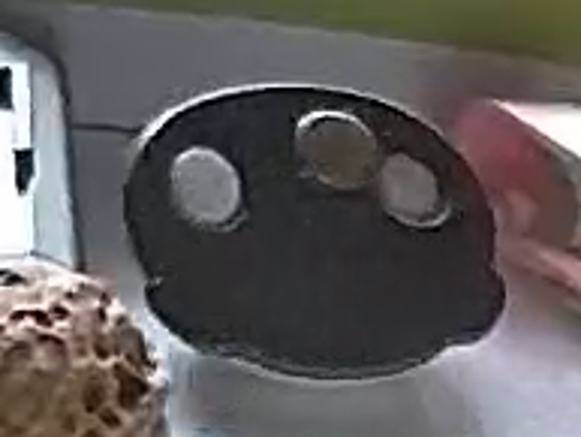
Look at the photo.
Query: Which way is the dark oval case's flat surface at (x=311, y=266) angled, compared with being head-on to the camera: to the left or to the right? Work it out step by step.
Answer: Normal (right, down, forward): [0.32, -0.45, -0.83]
Result: right
